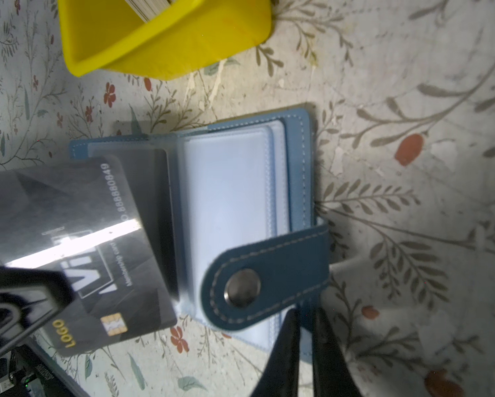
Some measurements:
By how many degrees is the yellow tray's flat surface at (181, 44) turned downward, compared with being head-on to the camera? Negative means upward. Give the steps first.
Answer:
Normal (right, down, forward): [0.25, 0.94, 0.25]
Result: 72
